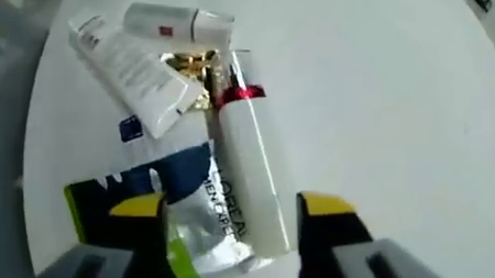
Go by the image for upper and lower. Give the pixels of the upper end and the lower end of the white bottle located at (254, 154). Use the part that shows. (227, 52) and (280, 255)
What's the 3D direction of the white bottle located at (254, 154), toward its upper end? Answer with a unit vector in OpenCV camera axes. [-0.25, -0.95, 0.16]
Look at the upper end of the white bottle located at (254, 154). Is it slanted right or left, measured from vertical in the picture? Left.
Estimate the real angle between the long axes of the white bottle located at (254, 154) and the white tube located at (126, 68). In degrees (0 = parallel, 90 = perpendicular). 38°.
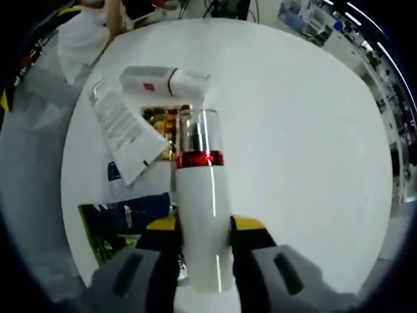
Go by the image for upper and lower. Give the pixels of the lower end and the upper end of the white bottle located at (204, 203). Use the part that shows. (215, 292) and (195, 110)
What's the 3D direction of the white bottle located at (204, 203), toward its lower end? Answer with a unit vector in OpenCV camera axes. [0.11, 0.96, -0.27]
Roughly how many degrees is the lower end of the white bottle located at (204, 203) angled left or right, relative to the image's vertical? Right by 6°.
